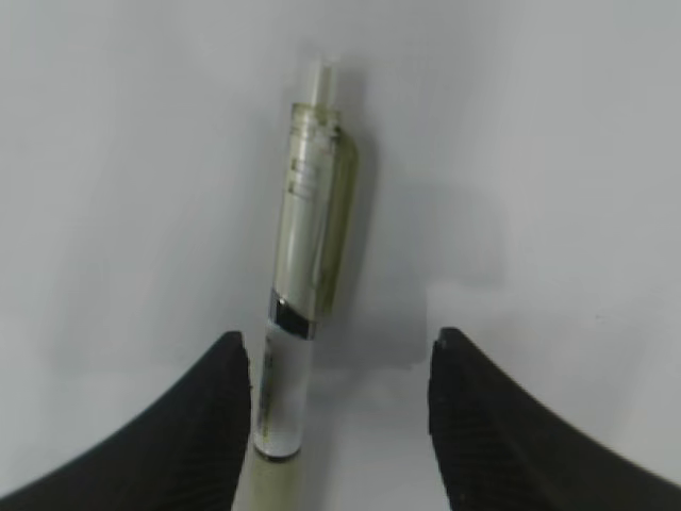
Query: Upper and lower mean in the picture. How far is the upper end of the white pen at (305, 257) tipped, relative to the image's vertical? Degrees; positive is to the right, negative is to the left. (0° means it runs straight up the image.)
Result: 9
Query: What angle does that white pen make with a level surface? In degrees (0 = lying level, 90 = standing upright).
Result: 0°
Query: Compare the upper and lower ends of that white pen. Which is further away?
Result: Lower
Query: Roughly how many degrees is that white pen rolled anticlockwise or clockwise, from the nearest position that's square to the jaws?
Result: 9° clockwise
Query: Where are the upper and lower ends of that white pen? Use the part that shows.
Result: (335, 64) and (274, 460)
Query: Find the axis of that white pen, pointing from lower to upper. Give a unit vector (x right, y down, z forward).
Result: x=0.16, y=-0.95, z=-0.27
